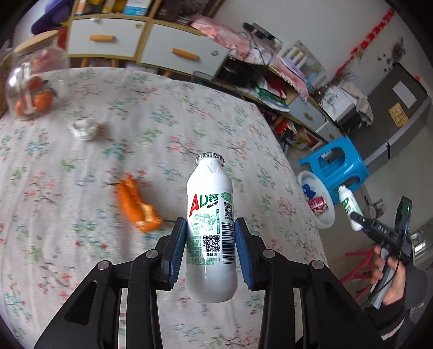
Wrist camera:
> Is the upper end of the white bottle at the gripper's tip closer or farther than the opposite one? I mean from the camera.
farther
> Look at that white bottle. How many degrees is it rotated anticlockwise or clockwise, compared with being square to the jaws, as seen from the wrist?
anticlockwise by 1°
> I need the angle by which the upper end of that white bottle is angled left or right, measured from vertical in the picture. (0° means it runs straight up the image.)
left by 1°
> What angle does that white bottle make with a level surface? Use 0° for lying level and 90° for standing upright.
6°
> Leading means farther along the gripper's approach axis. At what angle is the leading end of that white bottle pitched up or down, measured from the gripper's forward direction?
up by 49°
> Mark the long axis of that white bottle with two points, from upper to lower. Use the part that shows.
[210, 152] and [213, 302]
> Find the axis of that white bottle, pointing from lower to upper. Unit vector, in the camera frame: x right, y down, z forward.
(-0.03, -0.89, 0.46)
